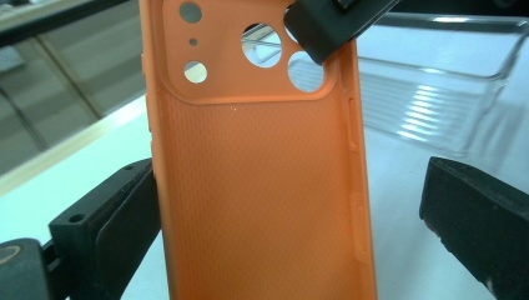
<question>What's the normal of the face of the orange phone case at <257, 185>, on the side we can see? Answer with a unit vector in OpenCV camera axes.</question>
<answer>x=0.21, y=0.01, z=-0.98</answer>
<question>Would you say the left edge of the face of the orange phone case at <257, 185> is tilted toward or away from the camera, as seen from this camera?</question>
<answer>toward</answer>
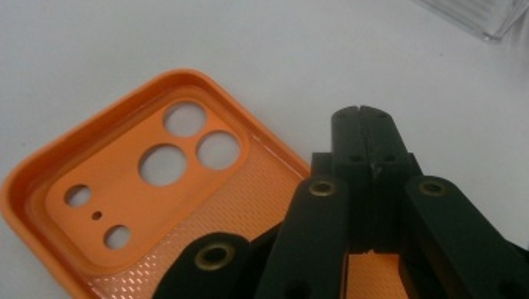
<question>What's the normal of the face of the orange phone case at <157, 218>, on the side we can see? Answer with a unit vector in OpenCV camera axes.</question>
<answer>x=0.06, y=-0.40, z=-0.91</answer>
